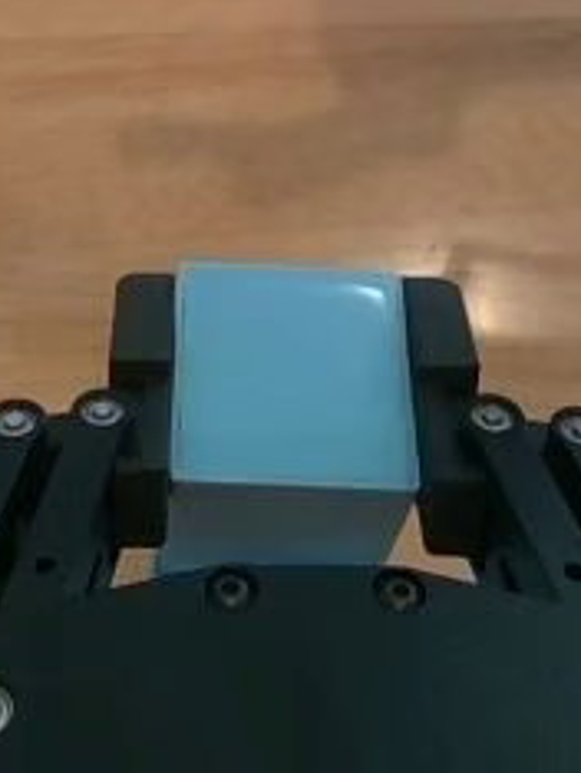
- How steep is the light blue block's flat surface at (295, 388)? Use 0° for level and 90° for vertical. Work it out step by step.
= Normal (right, down, forward): [0.05, -0.52, -0.85]
Up: [0.10, -0.47, -0.88]
Result: 4°
